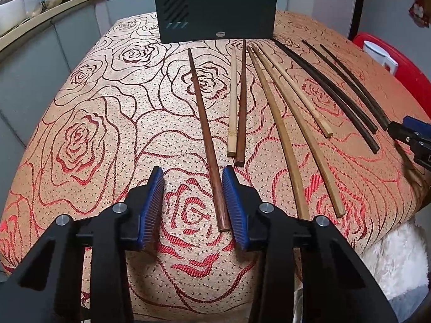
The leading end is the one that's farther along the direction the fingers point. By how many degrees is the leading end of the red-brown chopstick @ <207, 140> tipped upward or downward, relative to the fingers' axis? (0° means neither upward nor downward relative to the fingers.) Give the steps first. Ends: upper <188, 49>; lower <224, 232>
Axis, lower to upper (right, down, forward): x=-0.17, y=-0.82, z=0.55
Fingers: x=-0.13, y=-0.44, z=0.89
Result: upward by 29°
